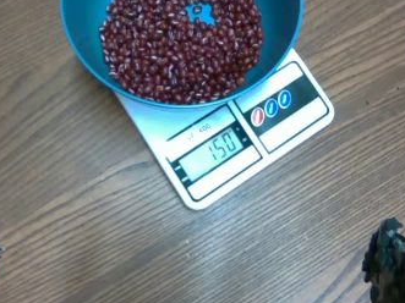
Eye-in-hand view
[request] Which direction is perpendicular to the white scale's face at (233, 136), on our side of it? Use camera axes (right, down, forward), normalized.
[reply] x=0.10, y=-0.09, z=-0.99
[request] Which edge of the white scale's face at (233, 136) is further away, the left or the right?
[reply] Right
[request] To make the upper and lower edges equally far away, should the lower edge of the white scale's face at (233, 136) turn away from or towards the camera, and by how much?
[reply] Turn it 8° away from the camera
